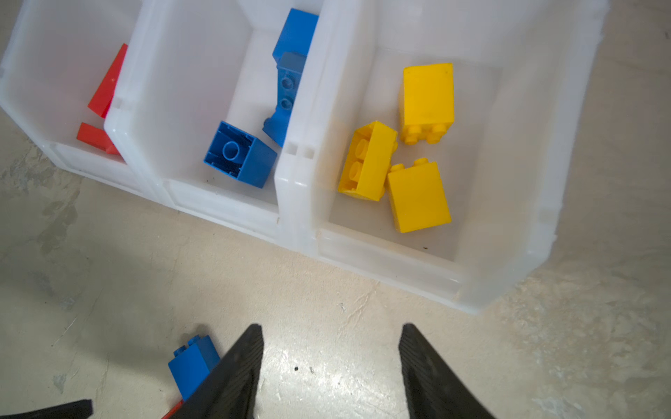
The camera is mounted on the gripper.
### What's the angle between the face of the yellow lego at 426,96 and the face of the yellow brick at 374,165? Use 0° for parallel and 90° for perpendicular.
28°.

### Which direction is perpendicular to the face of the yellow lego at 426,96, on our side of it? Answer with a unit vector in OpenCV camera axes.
x=-0.15, y=-0.05, z=-0.99

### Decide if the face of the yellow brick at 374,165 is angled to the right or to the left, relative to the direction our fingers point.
Right.

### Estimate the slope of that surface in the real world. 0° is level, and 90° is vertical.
29°.

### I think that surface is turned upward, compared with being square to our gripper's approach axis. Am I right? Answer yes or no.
Yes.

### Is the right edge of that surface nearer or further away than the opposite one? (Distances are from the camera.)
Further away.

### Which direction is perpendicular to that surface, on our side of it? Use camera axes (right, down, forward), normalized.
x=0.31, y=0.08, z=-0.95

